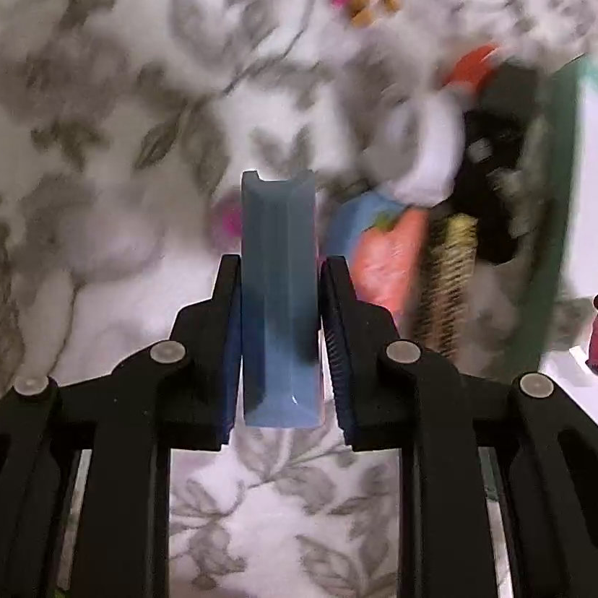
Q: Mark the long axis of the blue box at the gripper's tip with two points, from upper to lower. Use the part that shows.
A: <279, 172> and <281, 429>
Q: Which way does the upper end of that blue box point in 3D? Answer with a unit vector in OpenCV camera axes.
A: [-0.02, -1.00, 0.09]
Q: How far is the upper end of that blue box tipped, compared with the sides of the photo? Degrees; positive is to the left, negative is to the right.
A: 0
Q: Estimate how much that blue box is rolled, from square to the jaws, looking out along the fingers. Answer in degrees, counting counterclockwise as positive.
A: 0
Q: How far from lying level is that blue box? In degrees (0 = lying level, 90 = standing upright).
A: 7 deg
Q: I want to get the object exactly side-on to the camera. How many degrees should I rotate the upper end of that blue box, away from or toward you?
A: turn it toward me by 5 deg
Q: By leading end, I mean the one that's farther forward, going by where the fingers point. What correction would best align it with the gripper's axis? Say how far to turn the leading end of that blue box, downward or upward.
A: turn it down by 51 deg
